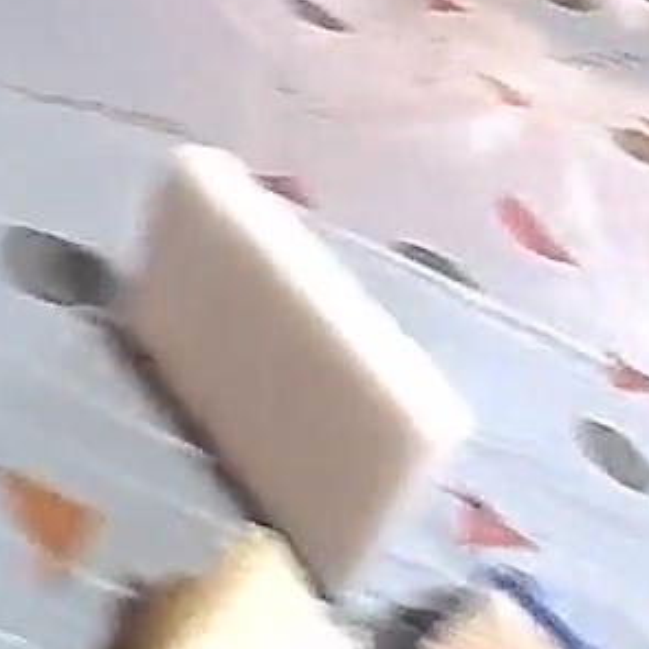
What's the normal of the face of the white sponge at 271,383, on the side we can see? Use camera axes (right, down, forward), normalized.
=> [-0.67, 0.16, -0.73]
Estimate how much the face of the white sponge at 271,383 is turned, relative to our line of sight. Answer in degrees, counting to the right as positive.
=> -45
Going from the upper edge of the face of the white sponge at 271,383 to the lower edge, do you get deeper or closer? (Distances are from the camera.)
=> Deeper
